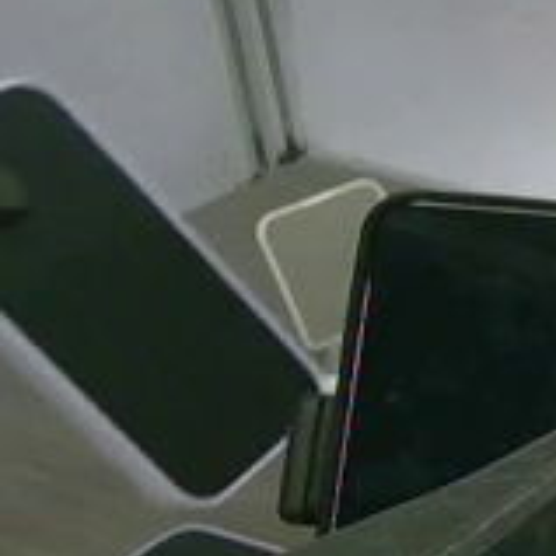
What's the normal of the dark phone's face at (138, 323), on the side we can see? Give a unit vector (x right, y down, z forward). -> x=0.35, y=-0.25, z=-0.90
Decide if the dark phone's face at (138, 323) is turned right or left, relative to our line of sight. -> right
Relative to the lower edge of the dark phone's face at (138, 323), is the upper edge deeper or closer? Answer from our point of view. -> deeper
